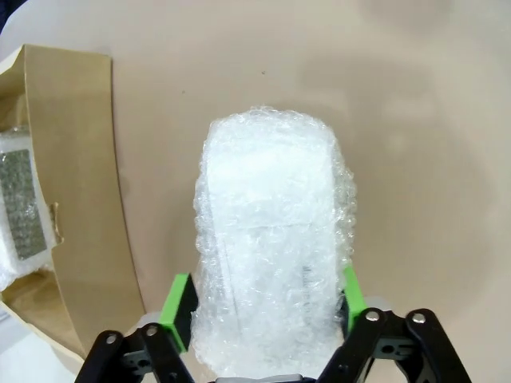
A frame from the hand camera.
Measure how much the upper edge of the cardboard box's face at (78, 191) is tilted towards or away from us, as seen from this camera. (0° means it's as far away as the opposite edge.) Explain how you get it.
Normal (right, down, forward): x=0.96, y=0.03, z=-0.29
Result: 2° towards.
